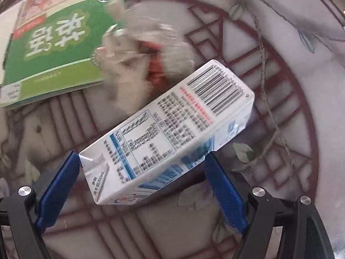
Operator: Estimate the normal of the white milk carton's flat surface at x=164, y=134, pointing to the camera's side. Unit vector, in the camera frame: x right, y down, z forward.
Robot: [-0.19, -0.30, -0.93]
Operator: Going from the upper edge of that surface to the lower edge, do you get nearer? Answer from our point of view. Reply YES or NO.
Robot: YES
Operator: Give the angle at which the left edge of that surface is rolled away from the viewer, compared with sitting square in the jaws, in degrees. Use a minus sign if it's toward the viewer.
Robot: 21
